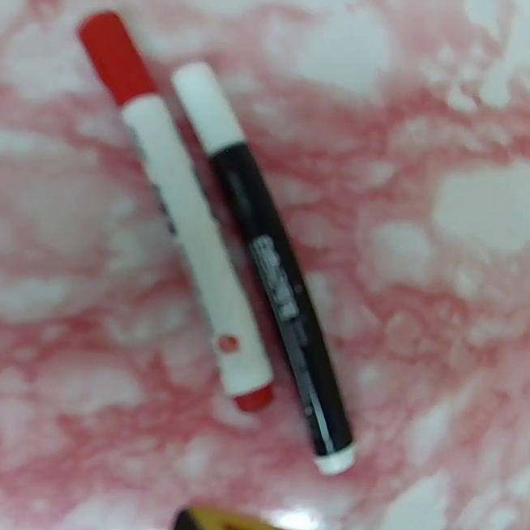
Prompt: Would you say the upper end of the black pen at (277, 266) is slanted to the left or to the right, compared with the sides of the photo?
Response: To the left.

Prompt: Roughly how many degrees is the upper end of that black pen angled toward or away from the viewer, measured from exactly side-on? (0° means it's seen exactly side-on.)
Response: Away from the viewer by 2 degrees.

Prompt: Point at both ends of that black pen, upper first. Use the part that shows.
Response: (185, 65) and (340, 472)

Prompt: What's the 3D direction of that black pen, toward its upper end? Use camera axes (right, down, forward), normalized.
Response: [-0.37, -0.93, 0.03]

